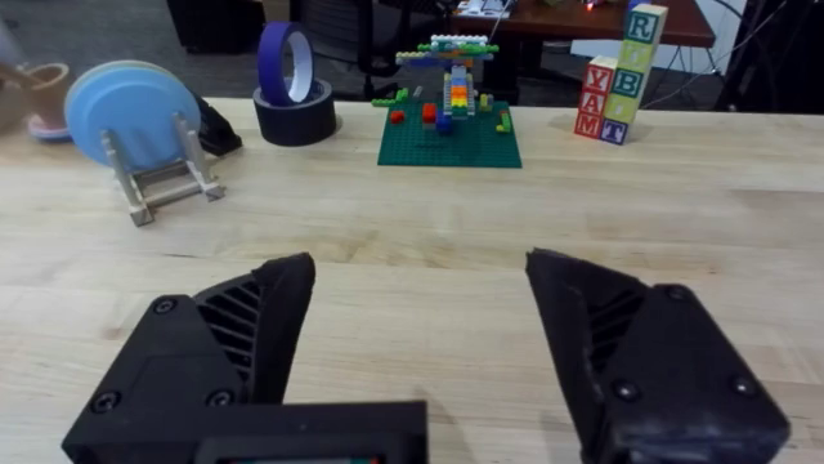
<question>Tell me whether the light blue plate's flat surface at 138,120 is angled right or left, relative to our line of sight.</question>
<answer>right</answer>
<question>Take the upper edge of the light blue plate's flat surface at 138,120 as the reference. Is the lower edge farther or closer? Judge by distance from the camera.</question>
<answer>farther</answer>
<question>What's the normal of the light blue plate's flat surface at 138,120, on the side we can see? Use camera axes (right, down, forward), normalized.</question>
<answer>(0.61, 0.61, -0.51)</answer>
